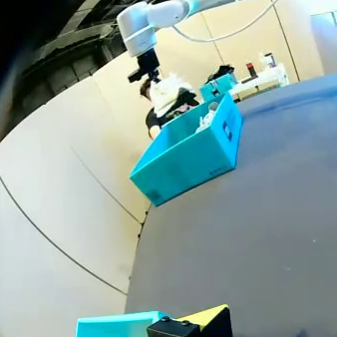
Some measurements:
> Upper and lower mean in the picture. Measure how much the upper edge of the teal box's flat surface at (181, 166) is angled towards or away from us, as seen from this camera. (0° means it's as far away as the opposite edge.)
36 deg towards us
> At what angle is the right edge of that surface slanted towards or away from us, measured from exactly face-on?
15 deg towards us
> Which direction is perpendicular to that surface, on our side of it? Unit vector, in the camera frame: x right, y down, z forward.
(-0.26, 0.58, -0.77)
